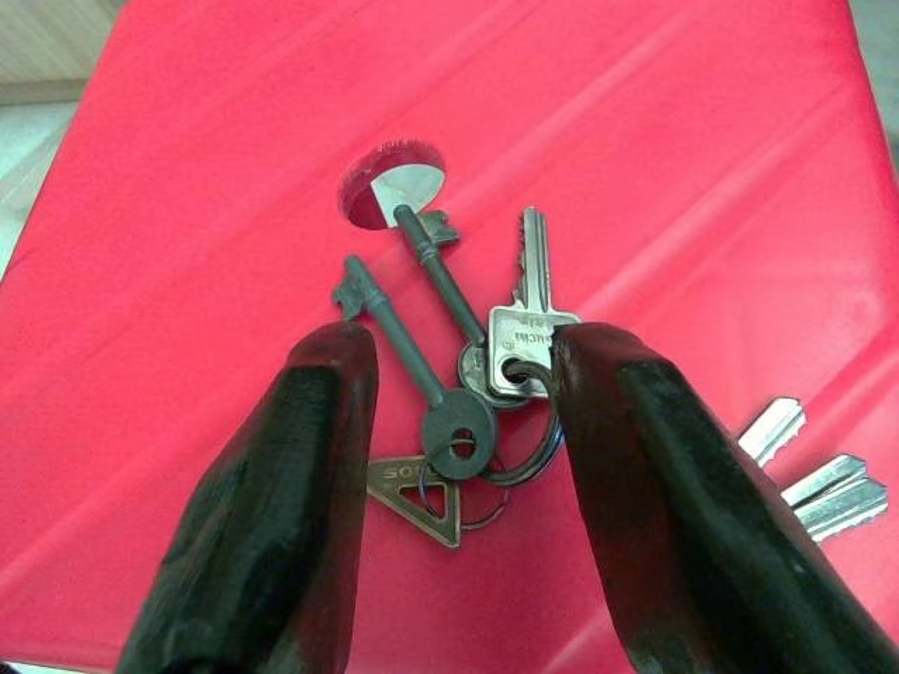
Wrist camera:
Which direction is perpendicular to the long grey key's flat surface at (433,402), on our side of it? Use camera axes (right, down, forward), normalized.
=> x=-0.30, y=-0.37, z=-0.88
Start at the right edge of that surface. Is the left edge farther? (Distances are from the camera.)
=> Yes.
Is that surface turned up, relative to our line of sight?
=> Yes.
